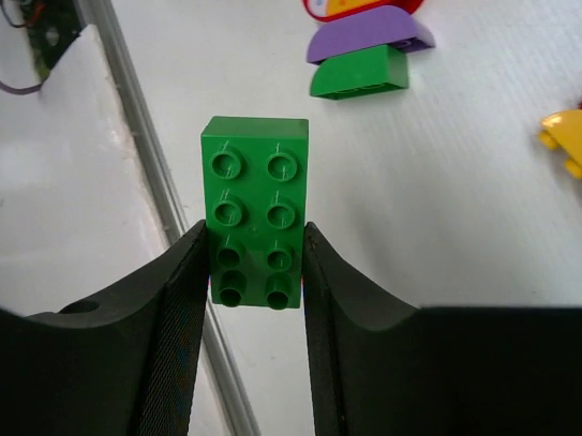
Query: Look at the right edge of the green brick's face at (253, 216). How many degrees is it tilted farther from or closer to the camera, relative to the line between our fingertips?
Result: Closer by 1°
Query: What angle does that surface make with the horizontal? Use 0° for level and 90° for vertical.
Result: 38°
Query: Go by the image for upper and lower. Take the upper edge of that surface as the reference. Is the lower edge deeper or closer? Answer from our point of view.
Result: Deeper
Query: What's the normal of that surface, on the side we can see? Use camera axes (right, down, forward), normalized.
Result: [0.01, 0.47, -0.88]
